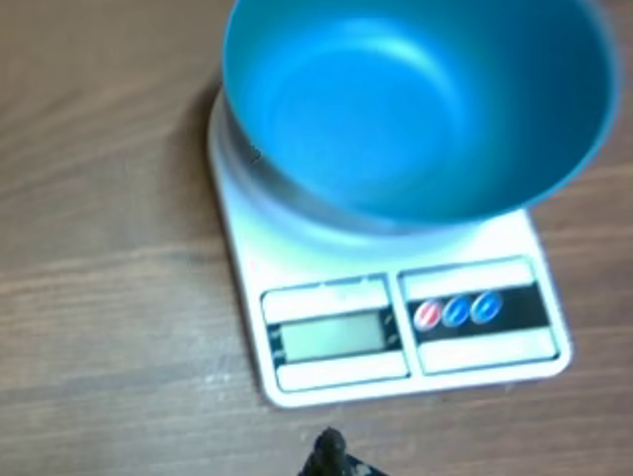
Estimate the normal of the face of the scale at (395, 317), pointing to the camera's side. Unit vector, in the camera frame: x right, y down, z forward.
[0.30, -0.22, -0.93]

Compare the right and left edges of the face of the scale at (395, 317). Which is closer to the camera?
left

